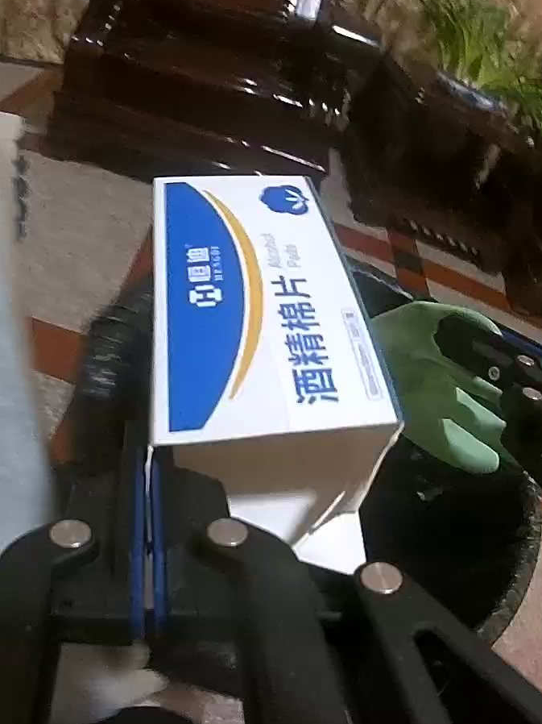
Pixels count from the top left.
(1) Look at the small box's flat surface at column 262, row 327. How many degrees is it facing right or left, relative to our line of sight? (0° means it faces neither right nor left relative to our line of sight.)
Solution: right by 5 deg
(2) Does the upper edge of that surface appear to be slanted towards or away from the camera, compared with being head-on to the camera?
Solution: away from the camera
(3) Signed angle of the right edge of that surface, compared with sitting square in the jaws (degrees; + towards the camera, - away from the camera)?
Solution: 7
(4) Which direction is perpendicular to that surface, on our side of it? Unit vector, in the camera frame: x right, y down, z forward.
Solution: [0.08, -0.61, -0.79]
